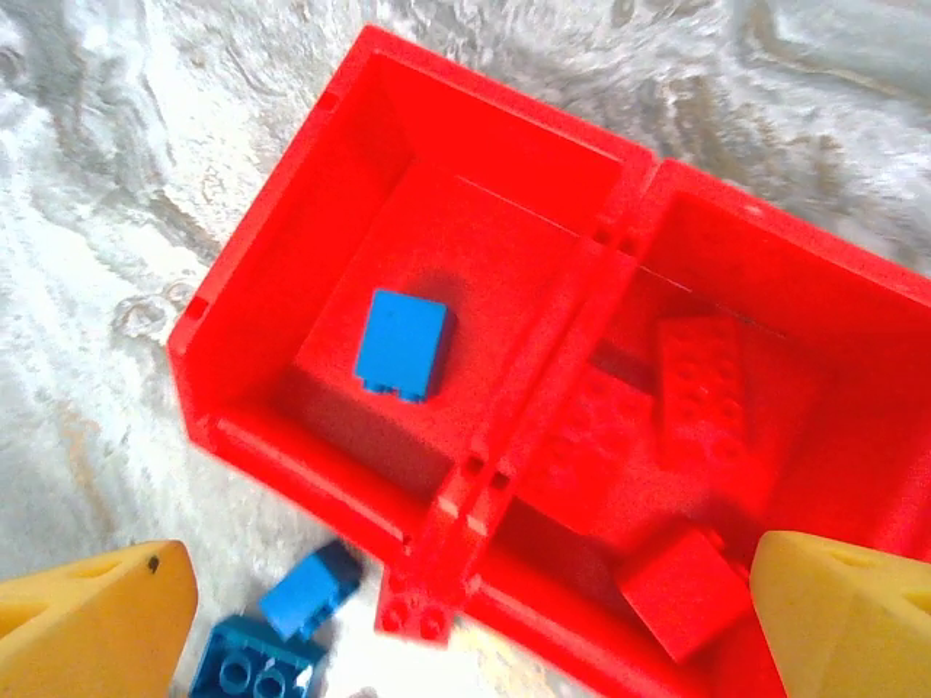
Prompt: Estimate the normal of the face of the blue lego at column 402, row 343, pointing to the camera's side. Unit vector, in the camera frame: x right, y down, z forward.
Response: [-0.15, -0.09, -0.98]

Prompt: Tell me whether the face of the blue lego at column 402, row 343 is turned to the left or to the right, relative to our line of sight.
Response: left

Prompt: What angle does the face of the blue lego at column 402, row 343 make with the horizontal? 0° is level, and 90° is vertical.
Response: 5°

